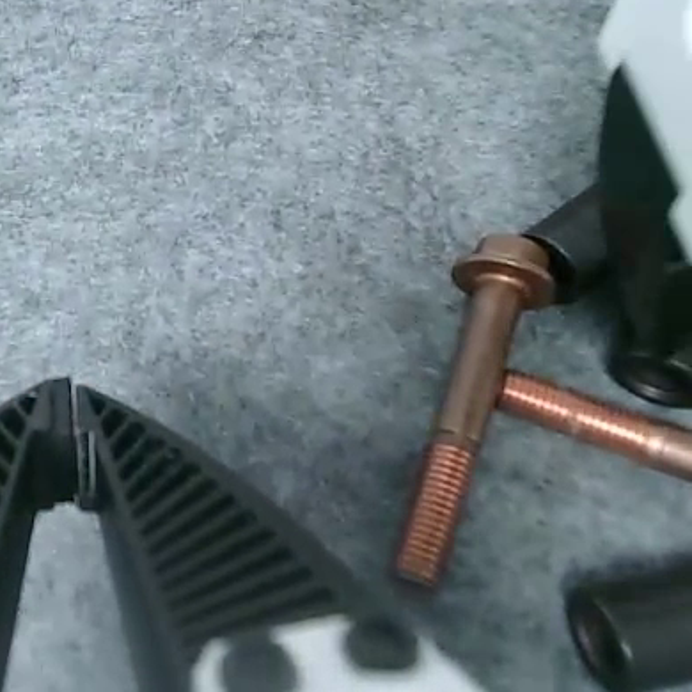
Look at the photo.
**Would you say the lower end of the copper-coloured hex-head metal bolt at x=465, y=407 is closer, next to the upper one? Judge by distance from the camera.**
yes

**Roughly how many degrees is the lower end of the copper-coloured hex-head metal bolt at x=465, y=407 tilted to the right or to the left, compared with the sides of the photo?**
17 degrees left

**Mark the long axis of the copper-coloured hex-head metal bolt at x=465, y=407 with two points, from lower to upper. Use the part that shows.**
x=414, y=582 and x=517, y=236

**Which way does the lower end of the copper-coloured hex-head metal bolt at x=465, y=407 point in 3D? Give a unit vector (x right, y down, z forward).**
x=-0.32, y=0.89, z=-0.34

